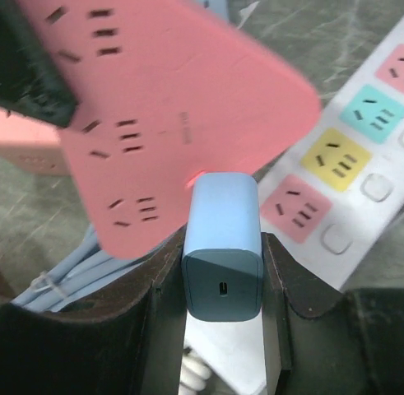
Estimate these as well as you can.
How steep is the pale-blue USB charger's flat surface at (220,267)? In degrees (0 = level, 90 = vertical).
50 degrees
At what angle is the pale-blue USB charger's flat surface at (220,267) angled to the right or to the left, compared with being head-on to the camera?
4 degrees left
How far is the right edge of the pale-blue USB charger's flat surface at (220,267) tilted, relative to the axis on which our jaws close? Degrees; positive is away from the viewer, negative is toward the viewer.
0
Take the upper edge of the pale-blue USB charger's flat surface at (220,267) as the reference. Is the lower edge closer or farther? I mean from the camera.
Farther
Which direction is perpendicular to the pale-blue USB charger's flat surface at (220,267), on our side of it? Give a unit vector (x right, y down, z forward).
x=-0.09, y=0.53, z=-0.84
